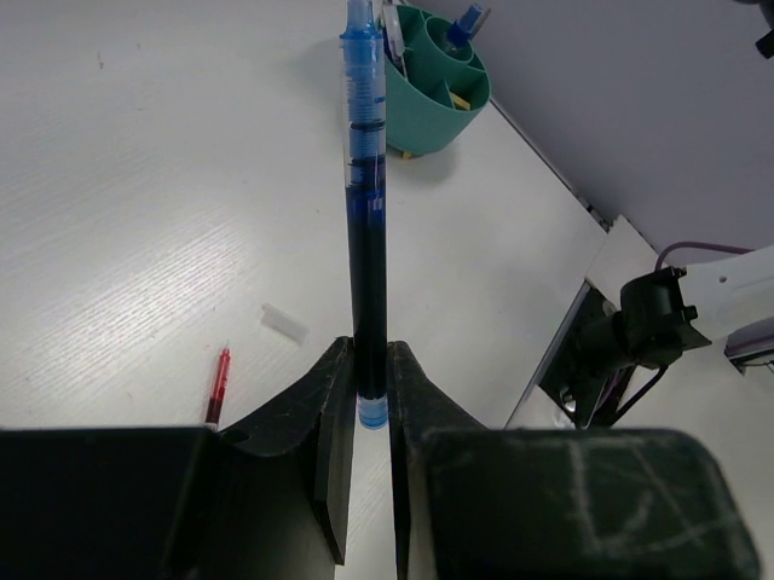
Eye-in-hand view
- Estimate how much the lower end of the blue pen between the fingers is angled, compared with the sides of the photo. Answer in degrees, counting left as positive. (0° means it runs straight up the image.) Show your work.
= Ends: lower (371, 428); upper (362, 0)
Result: -1
